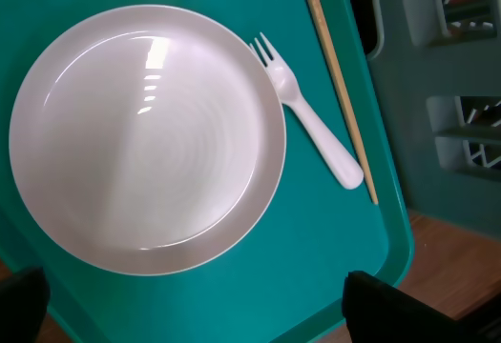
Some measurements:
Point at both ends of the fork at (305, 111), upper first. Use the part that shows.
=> (254, 38) and (356, 187)
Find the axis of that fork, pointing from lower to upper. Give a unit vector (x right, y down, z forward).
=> x=-0.57, y=-0.70, z=-0.44
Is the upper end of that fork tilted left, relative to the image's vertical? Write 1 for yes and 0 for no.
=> 1
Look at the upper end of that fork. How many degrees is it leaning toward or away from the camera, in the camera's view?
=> 25° toward the camera.
